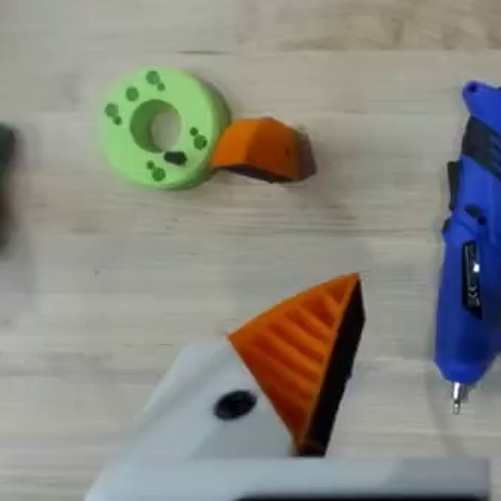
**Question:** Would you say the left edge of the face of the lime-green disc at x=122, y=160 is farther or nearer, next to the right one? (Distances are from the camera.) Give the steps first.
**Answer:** Normal (right, down, forward): x=-0.44, y=0.01, z=-0.90
Result: Farther.

